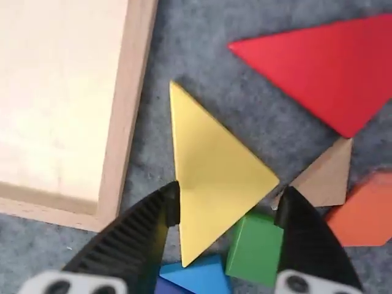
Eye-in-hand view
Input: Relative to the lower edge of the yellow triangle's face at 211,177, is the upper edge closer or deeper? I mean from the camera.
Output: closer
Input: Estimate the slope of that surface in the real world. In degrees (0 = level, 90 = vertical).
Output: 2 deg
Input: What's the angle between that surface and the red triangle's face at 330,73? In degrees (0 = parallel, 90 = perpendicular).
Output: 2 deg
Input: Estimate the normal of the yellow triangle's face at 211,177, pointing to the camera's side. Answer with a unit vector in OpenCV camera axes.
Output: (-0.02, 0.34, -0.94)
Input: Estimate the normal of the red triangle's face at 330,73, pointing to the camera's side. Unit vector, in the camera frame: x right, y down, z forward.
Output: (0.01, 0.33, -0.94)
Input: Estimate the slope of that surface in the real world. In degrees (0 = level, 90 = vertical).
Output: 1 deg
